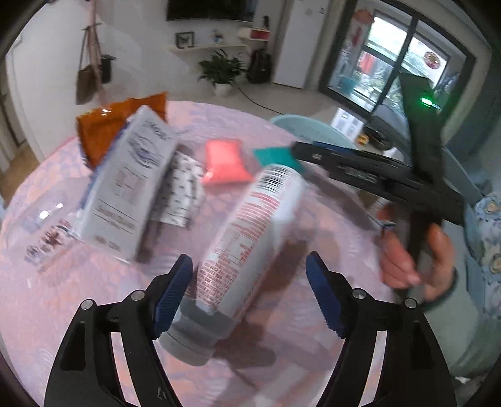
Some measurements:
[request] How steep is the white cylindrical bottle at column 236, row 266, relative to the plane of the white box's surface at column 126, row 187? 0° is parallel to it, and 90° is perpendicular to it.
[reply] 18 degrees
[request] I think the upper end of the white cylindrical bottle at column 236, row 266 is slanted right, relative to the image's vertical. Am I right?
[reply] Yes
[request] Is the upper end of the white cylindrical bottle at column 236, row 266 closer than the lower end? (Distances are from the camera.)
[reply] No
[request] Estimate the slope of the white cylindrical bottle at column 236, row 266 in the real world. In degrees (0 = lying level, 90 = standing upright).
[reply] 10 degrees
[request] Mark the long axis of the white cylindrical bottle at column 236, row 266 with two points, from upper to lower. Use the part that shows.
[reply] column 290, row 168 and column 180, row 360
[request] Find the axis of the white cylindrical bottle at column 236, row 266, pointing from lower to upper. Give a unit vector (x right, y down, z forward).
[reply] (0.47, -0.78, 0.40)
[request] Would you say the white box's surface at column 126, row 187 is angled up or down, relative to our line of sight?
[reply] Up
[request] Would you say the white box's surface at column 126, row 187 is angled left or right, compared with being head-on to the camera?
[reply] Right
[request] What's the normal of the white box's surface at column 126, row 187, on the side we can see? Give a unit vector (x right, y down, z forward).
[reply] (0.90, -0.08, -0.44)
